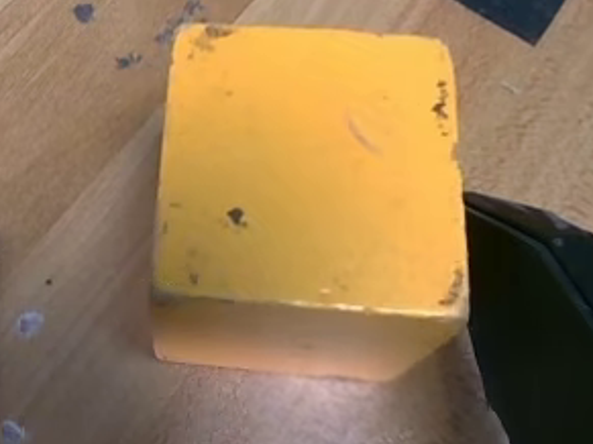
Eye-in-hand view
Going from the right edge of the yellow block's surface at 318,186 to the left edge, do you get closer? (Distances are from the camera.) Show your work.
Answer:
Normal (right, down, forward): x=0.17, y=-0.35, z=-0.92
Result: yes
